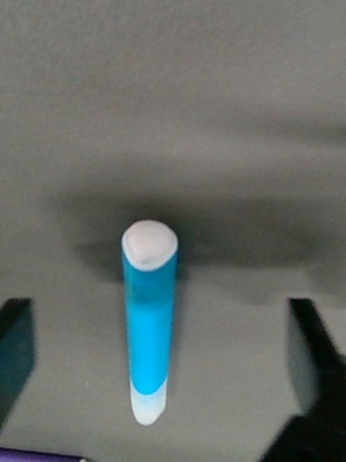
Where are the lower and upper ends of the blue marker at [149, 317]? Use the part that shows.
[146, 424] and [151, 220]
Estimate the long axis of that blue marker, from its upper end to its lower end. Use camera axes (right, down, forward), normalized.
x=-0.04, y=0.61, z=0.79
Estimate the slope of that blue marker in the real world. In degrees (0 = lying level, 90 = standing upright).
1°
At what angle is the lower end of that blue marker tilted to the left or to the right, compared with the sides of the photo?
to the left by 1°
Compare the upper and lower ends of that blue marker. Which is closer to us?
the upper end
